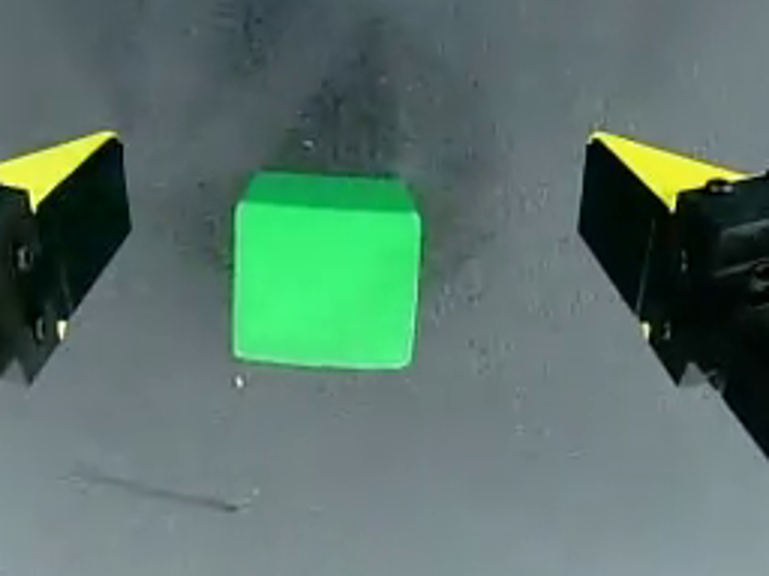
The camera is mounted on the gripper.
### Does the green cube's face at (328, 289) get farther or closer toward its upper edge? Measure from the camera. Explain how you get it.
Normal (right, down, forward): x=0.08, y=0.32, z=-0.94
Result: closer

